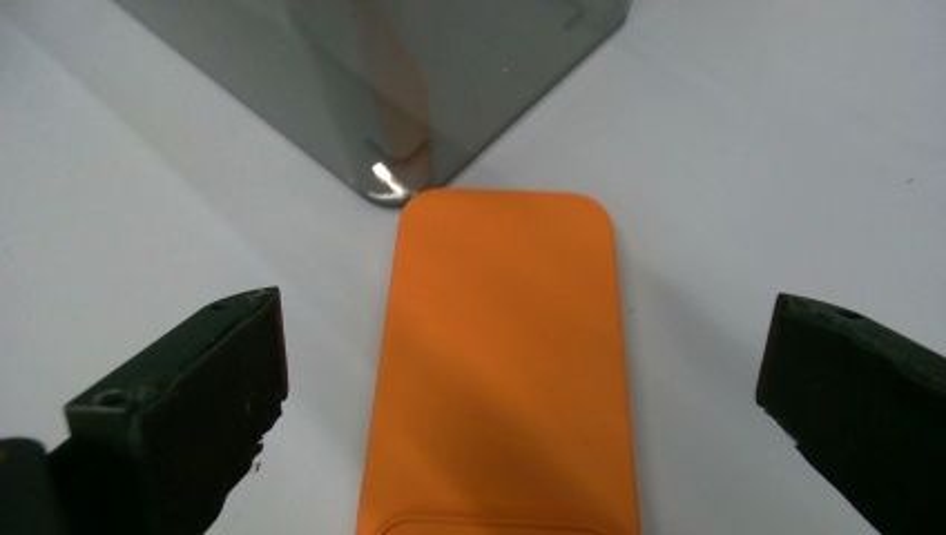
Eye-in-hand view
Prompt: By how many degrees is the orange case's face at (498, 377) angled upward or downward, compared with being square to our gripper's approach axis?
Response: Up by 45 deg

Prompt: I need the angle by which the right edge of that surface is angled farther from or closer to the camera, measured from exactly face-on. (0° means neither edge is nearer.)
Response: Farther by 3 deg

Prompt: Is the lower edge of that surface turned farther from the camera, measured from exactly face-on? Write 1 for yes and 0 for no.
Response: 0

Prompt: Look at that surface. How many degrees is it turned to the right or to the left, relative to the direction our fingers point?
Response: Left by 1 deg

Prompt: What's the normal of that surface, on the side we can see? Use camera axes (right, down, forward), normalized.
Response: x=0.00, y=-0.45, z=-0.89

